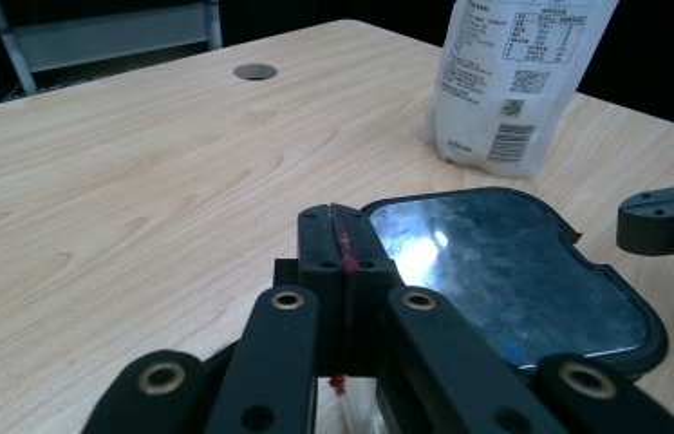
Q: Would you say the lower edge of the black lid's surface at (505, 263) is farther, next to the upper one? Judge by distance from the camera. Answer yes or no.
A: no
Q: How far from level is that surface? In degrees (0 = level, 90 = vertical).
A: 2°
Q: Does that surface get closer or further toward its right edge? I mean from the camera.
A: further
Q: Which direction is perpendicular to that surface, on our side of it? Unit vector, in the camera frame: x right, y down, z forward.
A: [0.08, -0.73, -0.68]
